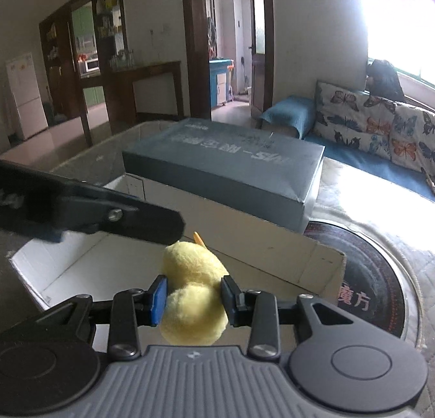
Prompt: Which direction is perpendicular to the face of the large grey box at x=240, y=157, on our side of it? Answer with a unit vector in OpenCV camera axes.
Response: x=0.01, y=-0.79, z=-0.62

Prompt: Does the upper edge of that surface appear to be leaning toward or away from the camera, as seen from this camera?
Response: Away from the camera

